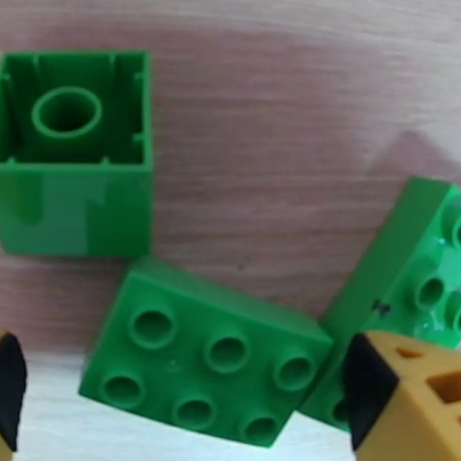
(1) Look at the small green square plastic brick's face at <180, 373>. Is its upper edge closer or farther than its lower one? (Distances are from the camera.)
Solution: closer
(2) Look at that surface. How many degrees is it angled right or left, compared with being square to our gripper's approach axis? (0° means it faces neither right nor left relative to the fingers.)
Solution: 2° right
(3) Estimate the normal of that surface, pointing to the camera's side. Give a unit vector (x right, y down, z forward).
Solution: (0.15, 0.23, -0.96)
